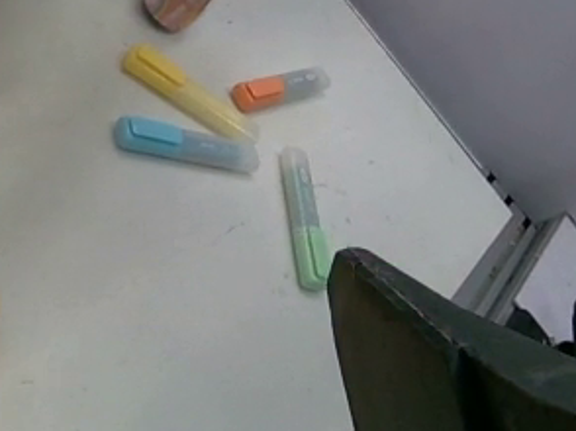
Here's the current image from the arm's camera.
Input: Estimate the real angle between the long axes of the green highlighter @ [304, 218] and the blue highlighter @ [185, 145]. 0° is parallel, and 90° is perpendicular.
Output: 82 degrees.
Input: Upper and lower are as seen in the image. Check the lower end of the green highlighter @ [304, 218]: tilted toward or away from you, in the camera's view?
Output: Toward me.
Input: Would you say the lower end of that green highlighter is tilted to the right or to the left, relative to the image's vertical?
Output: To the right.
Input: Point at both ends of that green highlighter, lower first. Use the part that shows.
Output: [318, 290] and [289, 147]
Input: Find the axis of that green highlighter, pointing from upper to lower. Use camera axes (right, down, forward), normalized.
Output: [0.16, 0.86, -0.49]
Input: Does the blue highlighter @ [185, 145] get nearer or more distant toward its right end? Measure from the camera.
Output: More distant.
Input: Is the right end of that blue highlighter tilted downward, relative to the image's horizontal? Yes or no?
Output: Yes.
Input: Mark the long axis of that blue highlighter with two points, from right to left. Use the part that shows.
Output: [258, 162] and [113, 129]
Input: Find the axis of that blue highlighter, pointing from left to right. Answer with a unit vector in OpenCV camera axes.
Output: [0.69, 0.12, 0.72]
